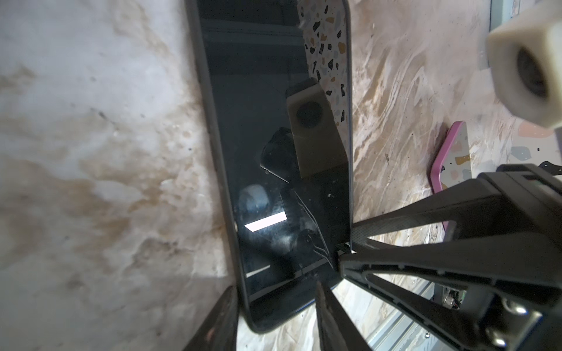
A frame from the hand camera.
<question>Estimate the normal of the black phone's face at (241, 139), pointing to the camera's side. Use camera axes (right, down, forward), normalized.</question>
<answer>(0.57, 0.08, -0.82)</answer>
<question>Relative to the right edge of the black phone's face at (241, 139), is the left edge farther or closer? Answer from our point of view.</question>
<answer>closer</answer>
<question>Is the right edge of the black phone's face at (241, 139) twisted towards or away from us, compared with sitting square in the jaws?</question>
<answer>away</answer>
